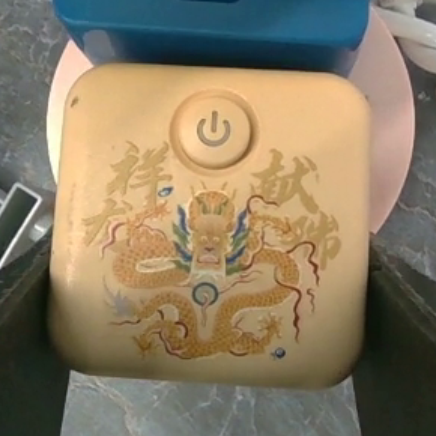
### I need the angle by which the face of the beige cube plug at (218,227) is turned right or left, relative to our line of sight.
Left by 1°

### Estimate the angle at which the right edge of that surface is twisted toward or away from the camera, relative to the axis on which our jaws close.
Toward by 1°

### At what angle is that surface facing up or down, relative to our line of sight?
0°

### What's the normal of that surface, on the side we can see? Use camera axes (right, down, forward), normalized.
[-0.02, -0.02, -1.00]

